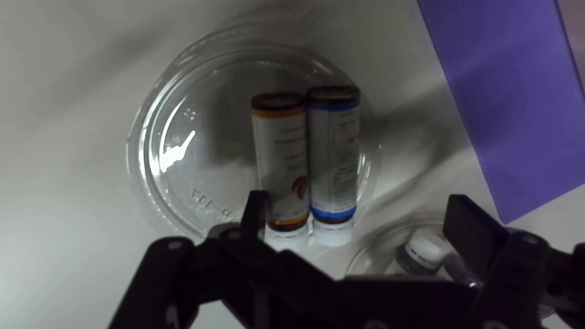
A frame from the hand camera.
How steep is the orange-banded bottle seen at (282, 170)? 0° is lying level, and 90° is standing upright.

1 degree

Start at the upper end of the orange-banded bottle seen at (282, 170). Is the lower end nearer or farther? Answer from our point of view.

farther

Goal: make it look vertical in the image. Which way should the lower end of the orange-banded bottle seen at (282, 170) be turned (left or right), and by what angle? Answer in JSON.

{"turn": "left", "degrees": 6}

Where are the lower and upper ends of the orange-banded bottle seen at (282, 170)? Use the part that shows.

(290, 249) and (274, 92)

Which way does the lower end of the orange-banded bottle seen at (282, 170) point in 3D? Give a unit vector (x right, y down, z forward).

x=0.08, y=0.92, z=0.39

